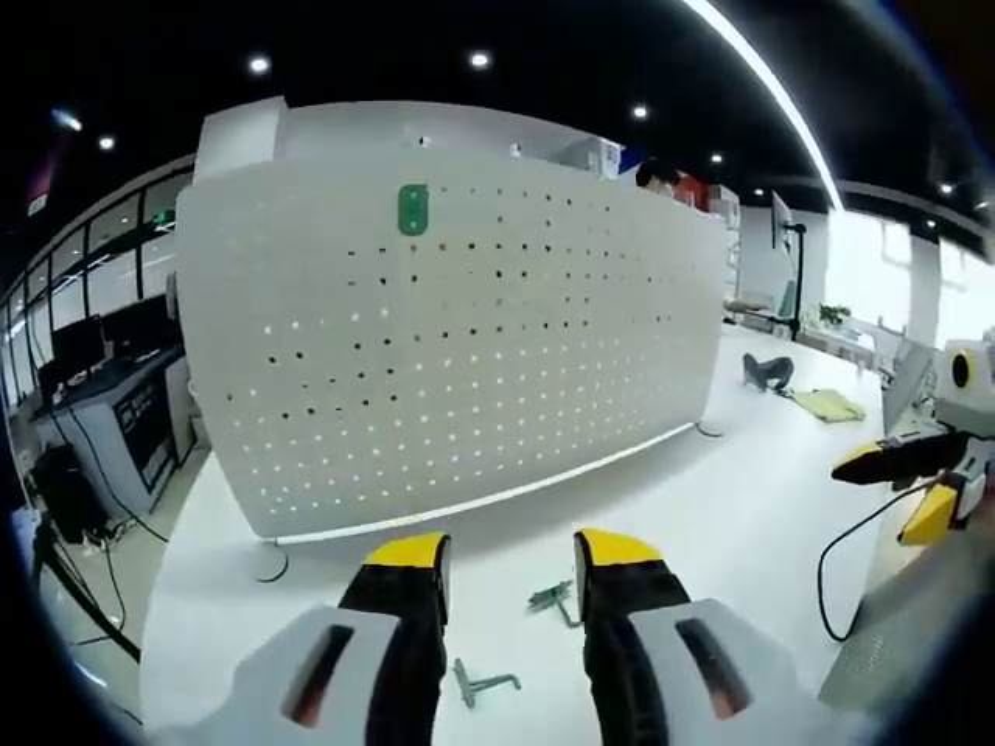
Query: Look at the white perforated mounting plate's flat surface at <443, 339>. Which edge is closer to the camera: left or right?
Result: left
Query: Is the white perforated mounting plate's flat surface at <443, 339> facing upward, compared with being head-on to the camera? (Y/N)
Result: N
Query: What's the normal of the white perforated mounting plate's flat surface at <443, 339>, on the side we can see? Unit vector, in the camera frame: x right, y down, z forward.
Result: x=0.41, y=0.31, z=-0.86
